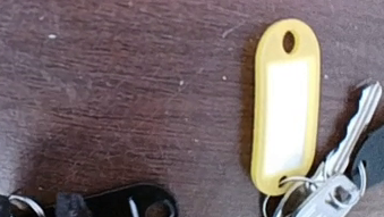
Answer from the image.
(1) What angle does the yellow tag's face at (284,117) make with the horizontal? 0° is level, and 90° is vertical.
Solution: 6°
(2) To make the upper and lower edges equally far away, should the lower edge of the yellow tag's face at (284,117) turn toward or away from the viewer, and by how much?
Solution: turn it 16° toward the viewer
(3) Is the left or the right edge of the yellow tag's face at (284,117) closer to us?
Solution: left
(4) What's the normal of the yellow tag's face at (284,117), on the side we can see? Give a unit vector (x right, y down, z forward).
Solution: [0.34, 0.22, -0.92]
